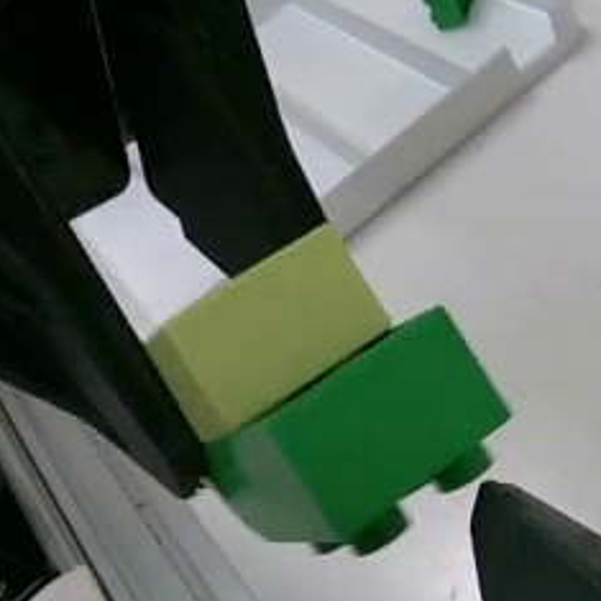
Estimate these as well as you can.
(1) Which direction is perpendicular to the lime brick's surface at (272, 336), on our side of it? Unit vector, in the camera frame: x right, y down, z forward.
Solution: (0.28, -0.20, -0.94)
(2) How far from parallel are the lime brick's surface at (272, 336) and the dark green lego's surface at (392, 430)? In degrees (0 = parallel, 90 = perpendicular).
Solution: 5 degrees
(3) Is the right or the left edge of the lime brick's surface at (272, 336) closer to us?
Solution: The left edge
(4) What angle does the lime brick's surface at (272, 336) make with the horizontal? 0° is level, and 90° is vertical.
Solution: 50 degrees
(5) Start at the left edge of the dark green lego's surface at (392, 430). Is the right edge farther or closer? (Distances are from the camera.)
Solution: Farther
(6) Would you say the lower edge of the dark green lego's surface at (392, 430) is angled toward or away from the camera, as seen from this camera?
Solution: Toward the camera
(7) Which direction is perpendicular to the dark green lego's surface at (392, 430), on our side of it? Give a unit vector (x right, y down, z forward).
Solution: (0.21, -0.26, -0.94)
